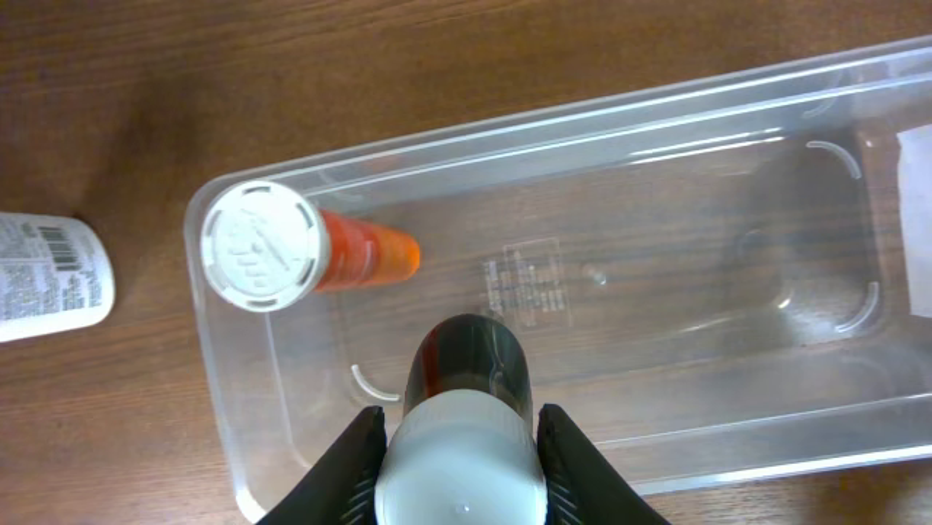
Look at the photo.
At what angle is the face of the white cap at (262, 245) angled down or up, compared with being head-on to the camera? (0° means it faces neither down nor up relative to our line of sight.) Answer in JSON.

{"direction": "up", "degrees": 2}

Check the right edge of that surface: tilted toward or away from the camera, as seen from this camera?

toward

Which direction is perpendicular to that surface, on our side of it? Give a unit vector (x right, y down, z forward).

x=-0.10, y=0.00, z=-0.99

